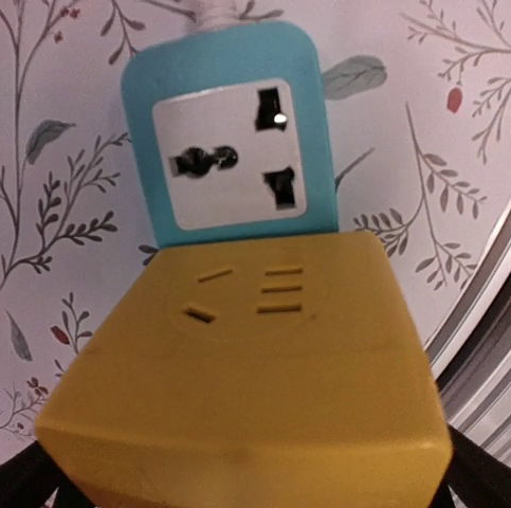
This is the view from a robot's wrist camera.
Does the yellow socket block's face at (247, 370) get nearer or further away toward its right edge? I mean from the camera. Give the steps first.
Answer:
Normal (right, down, forward): x=-0.15, y=-0.89, z=-0.43
Result: Nearer.
